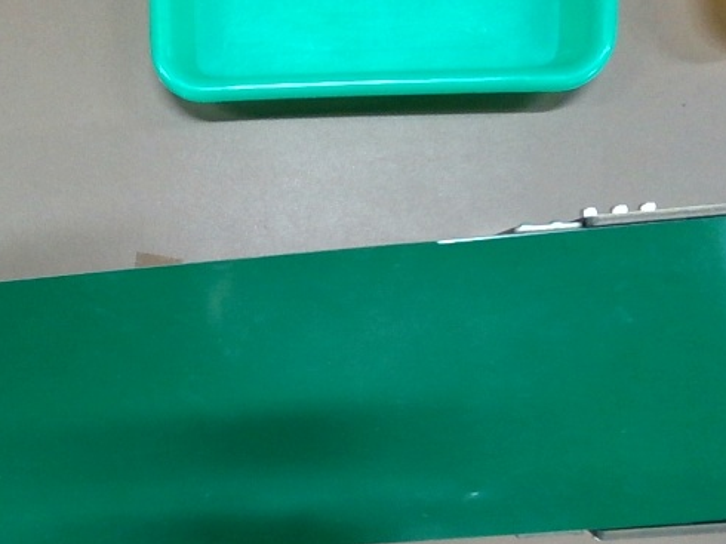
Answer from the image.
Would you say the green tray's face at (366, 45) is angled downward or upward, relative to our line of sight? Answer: upward
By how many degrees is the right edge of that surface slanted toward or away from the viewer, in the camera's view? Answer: away from the viewer by 5 degrees
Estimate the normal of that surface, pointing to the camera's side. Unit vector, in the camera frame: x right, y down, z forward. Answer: x=0.08, y=-0.07, z=-0.99
